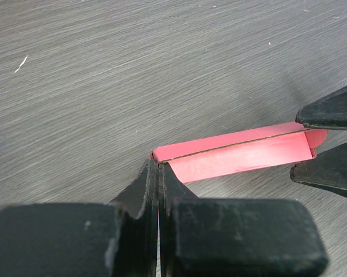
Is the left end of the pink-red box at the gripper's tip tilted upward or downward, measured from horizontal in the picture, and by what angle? Down by 11 degrees.
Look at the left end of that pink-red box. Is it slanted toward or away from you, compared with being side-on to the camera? Toward.
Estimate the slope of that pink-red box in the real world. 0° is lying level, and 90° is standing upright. 2 degrees.
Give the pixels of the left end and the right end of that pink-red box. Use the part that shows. (152, 169) and (328, 134)
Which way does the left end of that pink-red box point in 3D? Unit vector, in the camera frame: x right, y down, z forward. (-0.96, 0.17, -0.20)
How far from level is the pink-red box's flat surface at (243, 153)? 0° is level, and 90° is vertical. 25 degrees.
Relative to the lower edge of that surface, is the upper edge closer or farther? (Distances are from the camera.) Closer.
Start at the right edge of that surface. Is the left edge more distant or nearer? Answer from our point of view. Nearer.
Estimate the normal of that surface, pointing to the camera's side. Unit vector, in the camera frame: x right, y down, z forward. (0.23, 0.14, -0.96)
